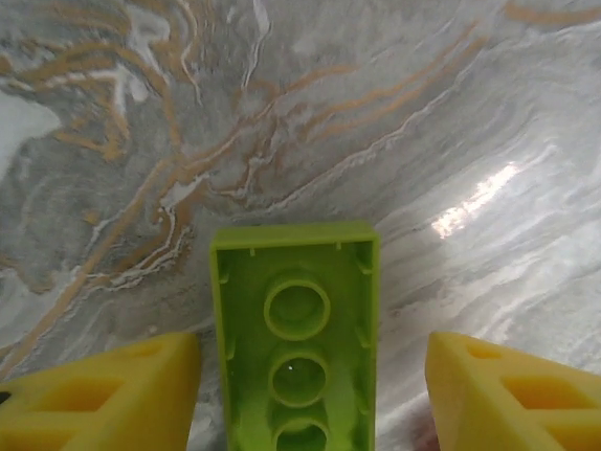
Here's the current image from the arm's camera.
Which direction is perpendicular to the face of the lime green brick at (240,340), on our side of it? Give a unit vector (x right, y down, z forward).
x=0.08, y=0.31, z=-0.95
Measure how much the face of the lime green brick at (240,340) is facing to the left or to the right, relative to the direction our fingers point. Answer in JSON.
{"direction": "right", "degrees": 6}
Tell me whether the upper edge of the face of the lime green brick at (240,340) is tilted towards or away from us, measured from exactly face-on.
Towards
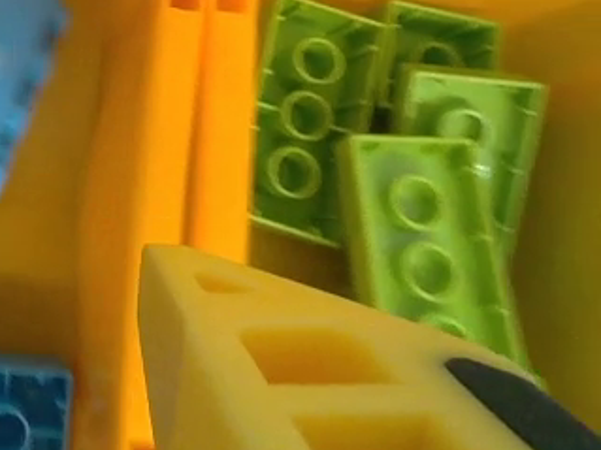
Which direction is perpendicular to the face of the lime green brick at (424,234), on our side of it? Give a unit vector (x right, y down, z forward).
x=0.39, y=-0.08, z=-0.92
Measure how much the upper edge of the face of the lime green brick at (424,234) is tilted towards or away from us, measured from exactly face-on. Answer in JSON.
{"direction": "away", "degrees": 6}
